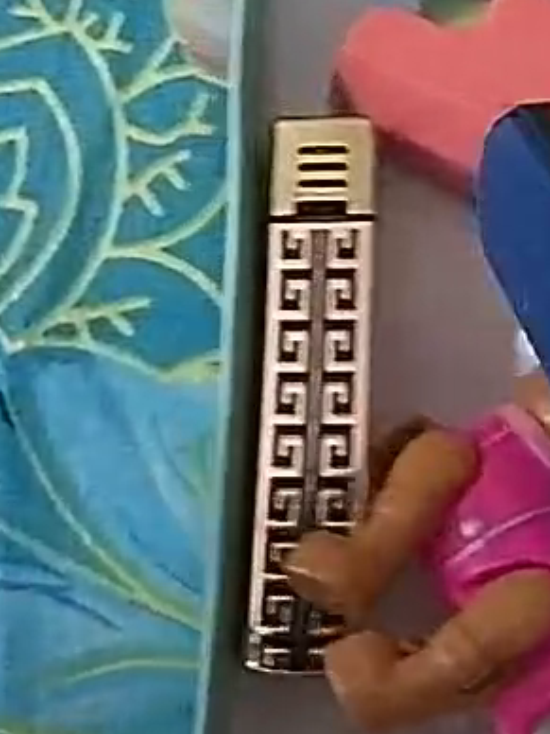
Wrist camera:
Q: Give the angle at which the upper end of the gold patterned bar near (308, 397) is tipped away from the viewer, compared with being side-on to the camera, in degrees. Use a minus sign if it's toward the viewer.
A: 8
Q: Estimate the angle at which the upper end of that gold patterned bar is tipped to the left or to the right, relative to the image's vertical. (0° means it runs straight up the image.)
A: 7 degrees right.
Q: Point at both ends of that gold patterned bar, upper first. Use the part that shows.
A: (336, 116) and (267, 674)
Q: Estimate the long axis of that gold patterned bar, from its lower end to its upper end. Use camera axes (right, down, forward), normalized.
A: x=0.10, y=-0.98, z=0.16
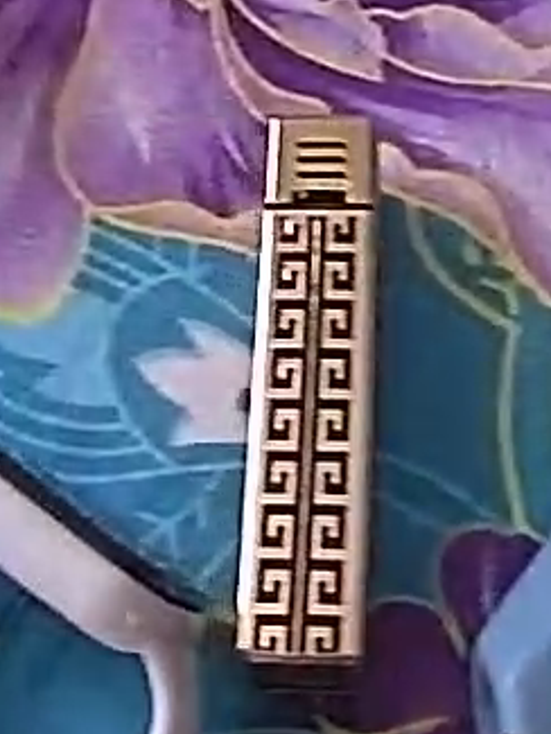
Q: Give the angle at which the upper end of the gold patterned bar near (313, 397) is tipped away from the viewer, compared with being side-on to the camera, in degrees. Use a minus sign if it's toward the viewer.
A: 23
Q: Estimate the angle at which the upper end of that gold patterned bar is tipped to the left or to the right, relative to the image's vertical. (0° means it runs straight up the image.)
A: 3 degrees right.
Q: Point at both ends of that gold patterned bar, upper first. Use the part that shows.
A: (323, 116) and (297, 677)
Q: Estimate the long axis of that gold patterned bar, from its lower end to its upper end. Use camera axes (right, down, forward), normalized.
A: x=0.05, y=-0.92, z=0.40
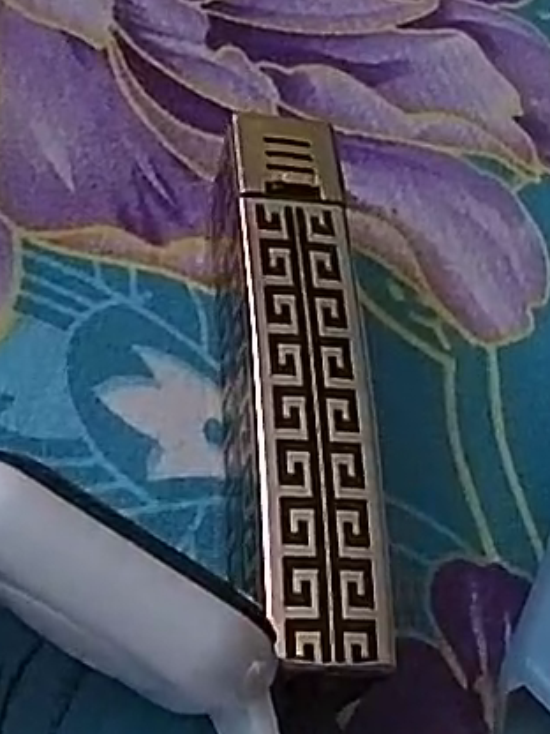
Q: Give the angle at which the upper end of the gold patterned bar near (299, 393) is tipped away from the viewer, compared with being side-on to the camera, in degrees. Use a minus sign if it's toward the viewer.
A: 31
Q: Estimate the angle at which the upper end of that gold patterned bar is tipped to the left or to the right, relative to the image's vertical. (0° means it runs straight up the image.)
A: 4 degrees left.
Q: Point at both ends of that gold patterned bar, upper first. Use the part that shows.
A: (269, 111) and (313, 677)
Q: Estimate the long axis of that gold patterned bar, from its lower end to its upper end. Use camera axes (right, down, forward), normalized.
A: x=-0.06, y=-0.86, z=0.51
